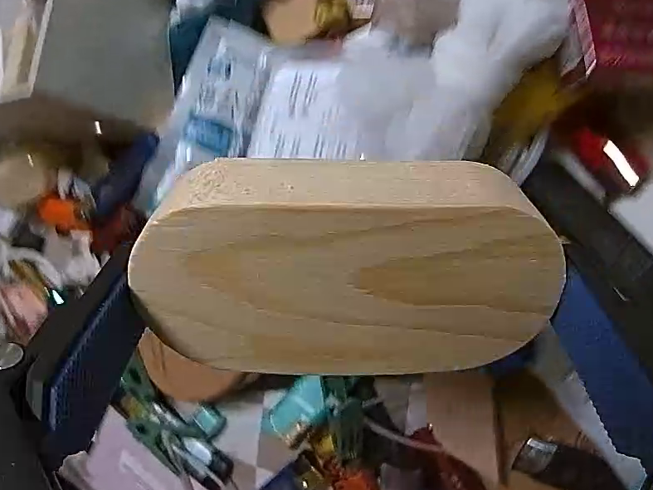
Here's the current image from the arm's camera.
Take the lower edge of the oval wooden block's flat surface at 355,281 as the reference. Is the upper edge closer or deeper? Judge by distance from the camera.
closer
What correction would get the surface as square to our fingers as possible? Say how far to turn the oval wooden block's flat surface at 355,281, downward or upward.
turn it 4 deg up
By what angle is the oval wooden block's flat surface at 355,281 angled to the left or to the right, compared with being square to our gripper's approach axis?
1 deg right
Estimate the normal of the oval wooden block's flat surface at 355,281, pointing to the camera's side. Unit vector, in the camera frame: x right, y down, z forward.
[-0.02, 0.57, -0.82]
